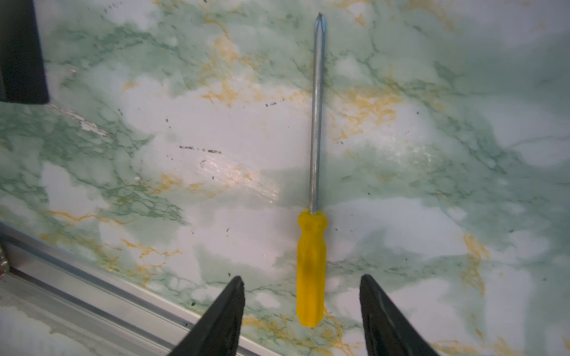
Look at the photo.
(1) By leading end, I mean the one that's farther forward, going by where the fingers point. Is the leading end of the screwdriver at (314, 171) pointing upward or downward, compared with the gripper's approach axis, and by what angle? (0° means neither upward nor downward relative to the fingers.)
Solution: 73 deg up
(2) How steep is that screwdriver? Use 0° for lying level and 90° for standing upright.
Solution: 4 deg
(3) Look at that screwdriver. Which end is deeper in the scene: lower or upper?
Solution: lower
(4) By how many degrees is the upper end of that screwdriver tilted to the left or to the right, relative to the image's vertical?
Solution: 2 deg right
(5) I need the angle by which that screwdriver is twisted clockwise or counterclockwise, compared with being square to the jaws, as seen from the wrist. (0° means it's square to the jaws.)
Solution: 1 deg CW
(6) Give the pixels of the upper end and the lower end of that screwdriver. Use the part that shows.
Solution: (320, 13) and (308, 326)
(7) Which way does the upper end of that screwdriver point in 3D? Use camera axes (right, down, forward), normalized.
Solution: (0.01, -0.98, -0.19)
